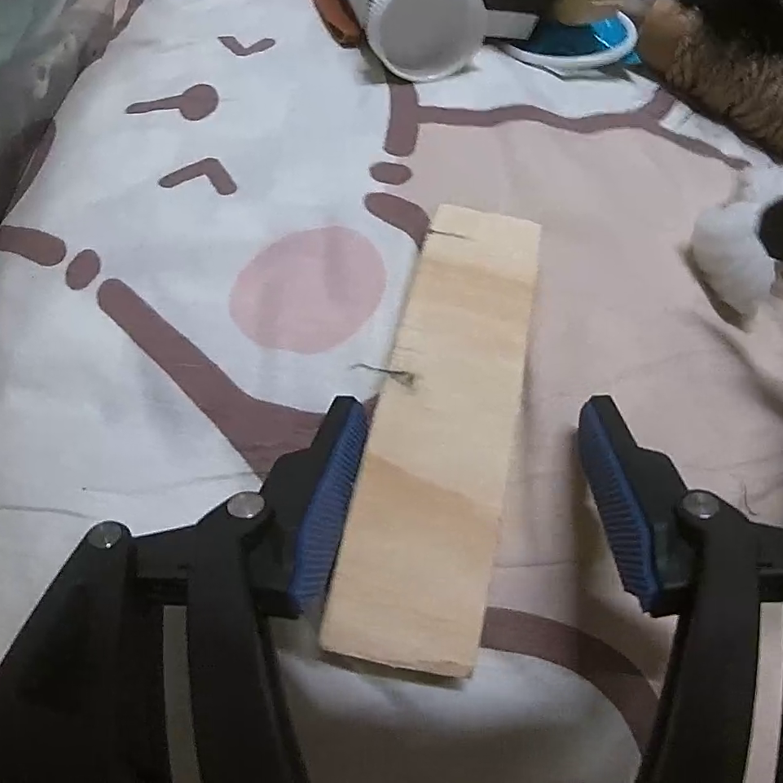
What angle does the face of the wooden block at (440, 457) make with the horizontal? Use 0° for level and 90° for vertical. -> 4°
